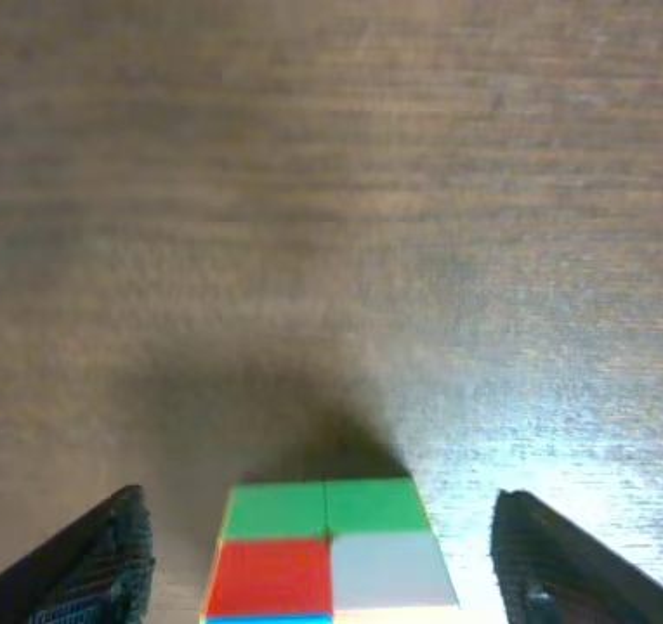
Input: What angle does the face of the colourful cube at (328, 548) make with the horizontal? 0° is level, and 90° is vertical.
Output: 88°
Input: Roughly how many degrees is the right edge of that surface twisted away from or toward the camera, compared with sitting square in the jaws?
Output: toward by 1°
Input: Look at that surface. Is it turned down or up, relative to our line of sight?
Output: up
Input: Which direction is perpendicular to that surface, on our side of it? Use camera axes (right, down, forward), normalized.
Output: (-0.01, -0.98, -0.19)
